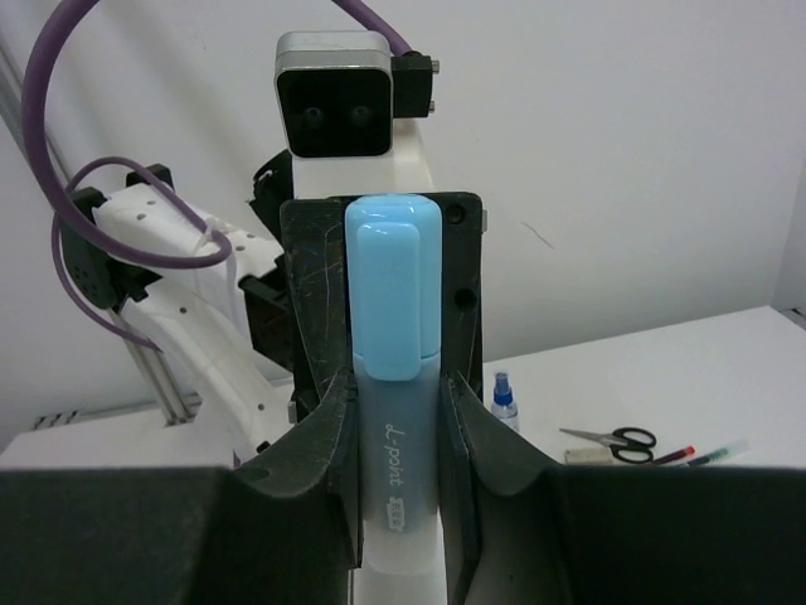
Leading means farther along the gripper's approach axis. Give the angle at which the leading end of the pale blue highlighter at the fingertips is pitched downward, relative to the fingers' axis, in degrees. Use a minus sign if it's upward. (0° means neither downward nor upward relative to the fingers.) -59
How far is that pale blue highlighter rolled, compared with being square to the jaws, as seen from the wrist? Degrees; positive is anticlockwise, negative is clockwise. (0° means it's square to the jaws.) 2
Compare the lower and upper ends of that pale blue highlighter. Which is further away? lower
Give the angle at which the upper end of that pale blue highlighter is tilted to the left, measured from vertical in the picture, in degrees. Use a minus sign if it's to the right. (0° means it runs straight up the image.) 3
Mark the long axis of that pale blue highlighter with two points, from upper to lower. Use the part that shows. (387, 194) and (407, 574)
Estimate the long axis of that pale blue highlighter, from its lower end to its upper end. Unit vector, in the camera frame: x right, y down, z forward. x=-0.04, y=-0.96, z=-0.29
